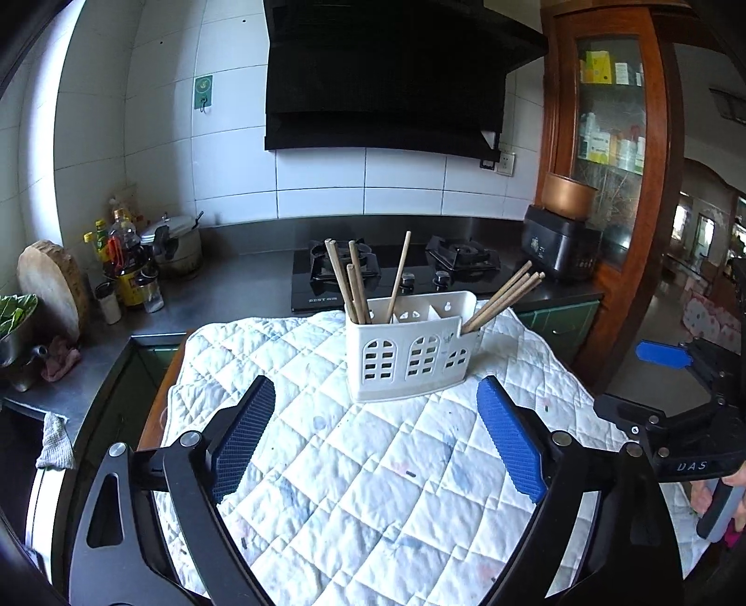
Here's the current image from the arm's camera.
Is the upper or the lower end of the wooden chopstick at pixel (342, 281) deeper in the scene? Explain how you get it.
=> Ends: lower (356, 323); upper (328, 238)
Axis, upper to lower (right, down, forward): (0.23, 0.81, 0.54)
Result: the lower end
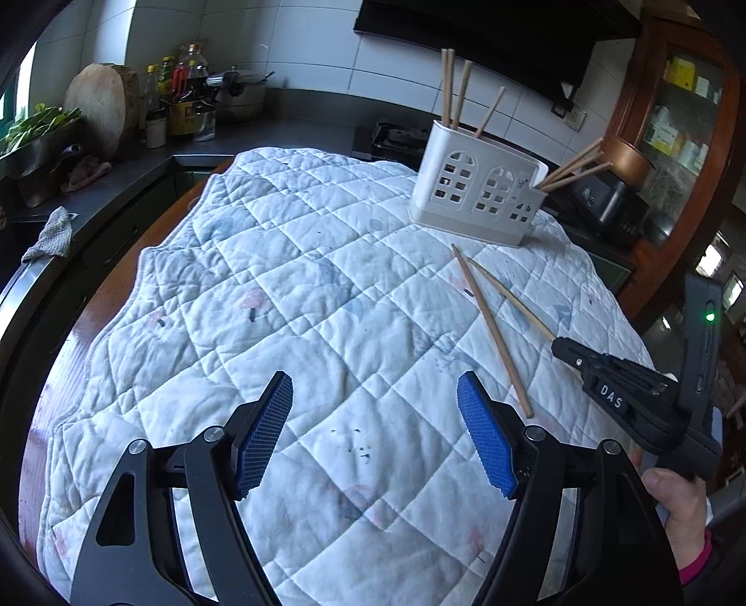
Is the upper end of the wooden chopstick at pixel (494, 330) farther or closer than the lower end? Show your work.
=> Ends: upper (451, 244); lower (530, 418)
Axis, lower to upper (right, down, forward): (-0.11, -0.72, 0.69)
Result: farther
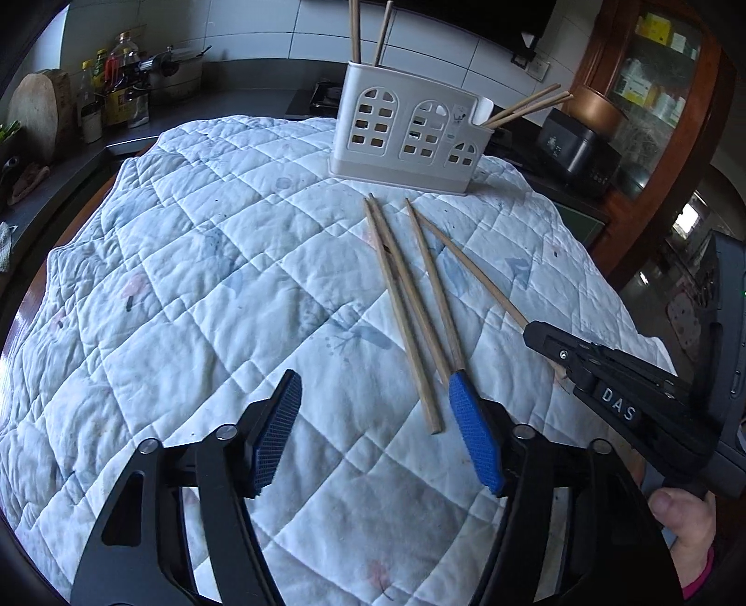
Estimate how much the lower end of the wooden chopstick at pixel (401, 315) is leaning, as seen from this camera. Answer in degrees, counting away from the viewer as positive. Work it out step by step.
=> Ends: lower (436, 433); upper (363, 198)
Axis, upper to lower (right, down, forward): (0.20, 0.78, -0.59)
Result: -40
